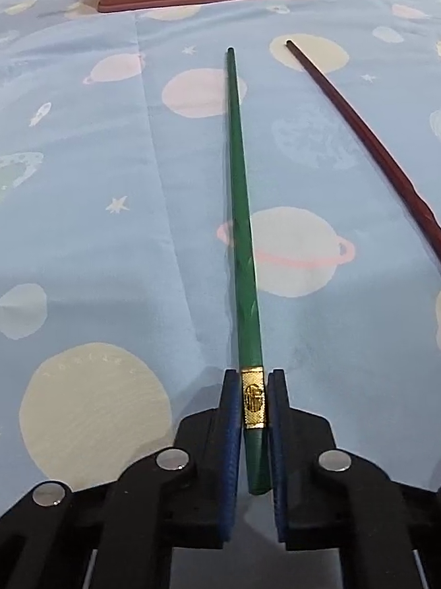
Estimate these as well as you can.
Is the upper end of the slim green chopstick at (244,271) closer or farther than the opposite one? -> Farther.
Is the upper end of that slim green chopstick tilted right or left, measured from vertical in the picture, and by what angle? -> 4 deg left.
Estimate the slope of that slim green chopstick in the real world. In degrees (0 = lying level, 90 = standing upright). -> 1 deg.
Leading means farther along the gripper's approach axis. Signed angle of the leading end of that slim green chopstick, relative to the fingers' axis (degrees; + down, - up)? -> -44
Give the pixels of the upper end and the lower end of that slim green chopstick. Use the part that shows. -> (230,48) and (260,494)
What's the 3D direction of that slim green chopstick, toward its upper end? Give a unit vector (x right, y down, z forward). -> [-0.03, -0.88, 0.47]
